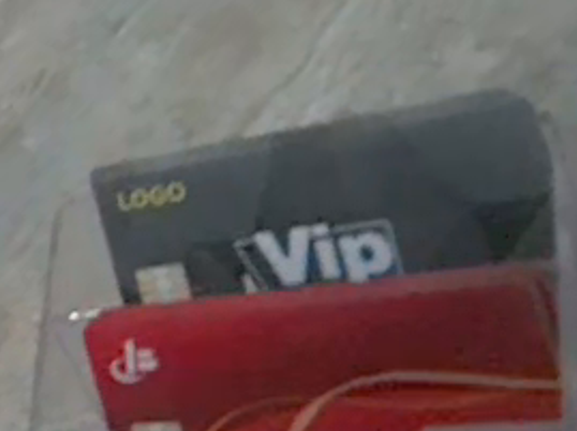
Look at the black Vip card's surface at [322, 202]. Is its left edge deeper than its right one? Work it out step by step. Normal (right, down, forward): (-0.40, 0.04, -0.91)
Result: yes
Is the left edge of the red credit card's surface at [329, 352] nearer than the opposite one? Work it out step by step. Normal (right, down, forward): (-0.41, 0.04, -0.91)
Result: no
